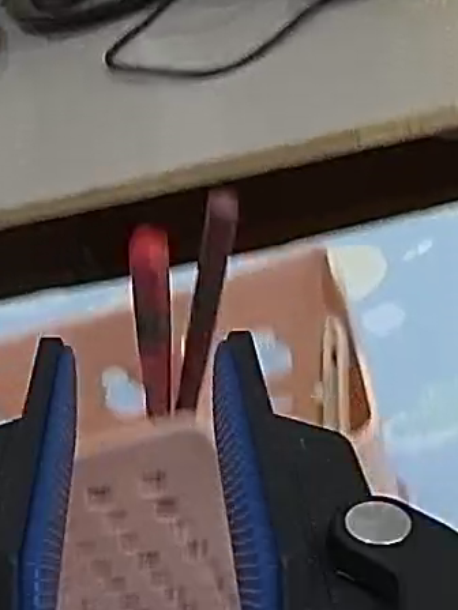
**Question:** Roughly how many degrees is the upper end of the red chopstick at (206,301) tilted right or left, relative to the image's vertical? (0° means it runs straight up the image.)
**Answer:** right by 11 degrees

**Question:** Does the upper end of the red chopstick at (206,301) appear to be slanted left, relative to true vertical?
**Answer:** no

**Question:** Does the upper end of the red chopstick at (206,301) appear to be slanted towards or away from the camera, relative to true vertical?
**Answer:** towards

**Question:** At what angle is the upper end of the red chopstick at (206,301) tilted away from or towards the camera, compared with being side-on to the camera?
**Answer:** towards by 44 degrees

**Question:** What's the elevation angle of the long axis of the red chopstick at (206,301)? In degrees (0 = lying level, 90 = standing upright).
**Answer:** 63 degrees

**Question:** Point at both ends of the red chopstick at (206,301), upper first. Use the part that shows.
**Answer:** (227,189) and (183,412)

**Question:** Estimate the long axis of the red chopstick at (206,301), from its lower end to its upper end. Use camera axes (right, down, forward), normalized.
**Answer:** [0.15, -0.71, -0.68]

